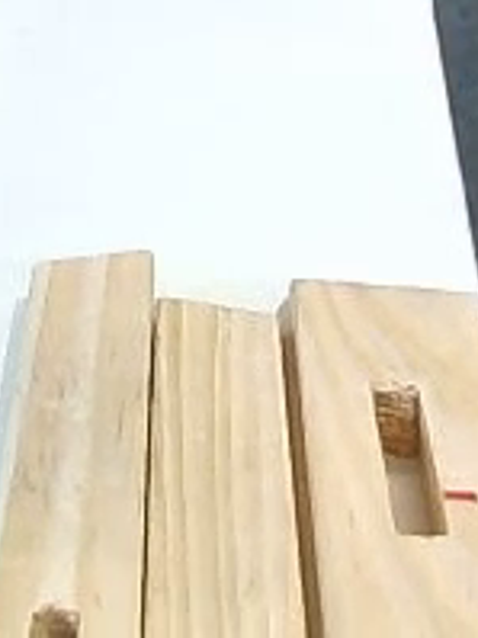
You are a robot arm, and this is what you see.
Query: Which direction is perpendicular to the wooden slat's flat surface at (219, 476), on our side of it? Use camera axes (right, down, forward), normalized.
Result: (0.07, -0.59, -0.81)
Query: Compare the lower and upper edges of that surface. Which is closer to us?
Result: the lower edge
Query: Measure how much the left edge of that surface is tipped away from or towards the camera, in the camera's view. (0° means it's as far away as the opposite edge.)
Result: 4° towards the camera
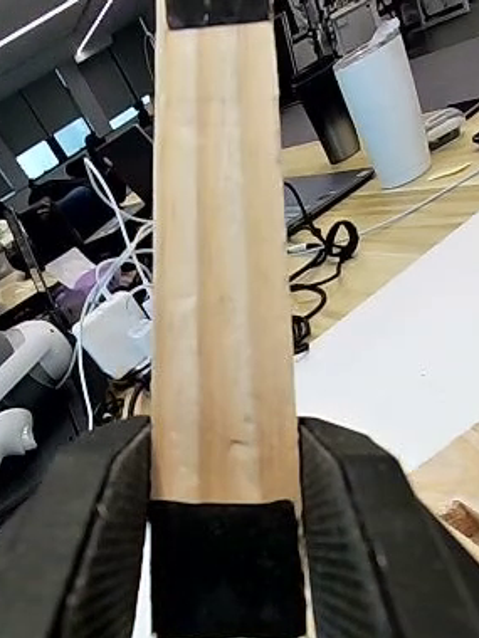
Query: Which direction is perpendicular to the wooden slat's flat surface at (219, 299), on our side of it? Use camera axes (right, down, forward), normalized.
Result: (-0.03, -0.42, -0.91)
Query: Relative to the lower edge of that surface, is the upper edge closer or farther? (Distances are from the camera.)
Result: farther
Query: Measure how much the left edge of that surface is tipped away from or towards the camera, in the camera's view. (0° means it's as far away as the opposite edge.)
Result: 4° away from the camera
